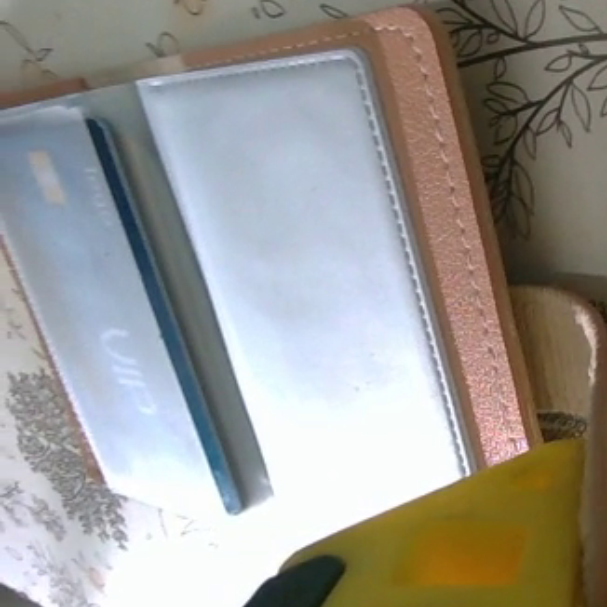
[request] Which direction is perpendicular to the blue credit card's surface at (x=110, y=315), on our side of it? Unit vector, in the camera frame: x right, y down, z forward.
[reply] x=-0.73, y=0.42, z=-0.54
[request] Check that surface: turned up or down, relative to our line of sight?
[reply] down
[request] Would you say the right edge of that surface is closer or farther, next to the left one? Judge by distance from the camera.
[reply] closer
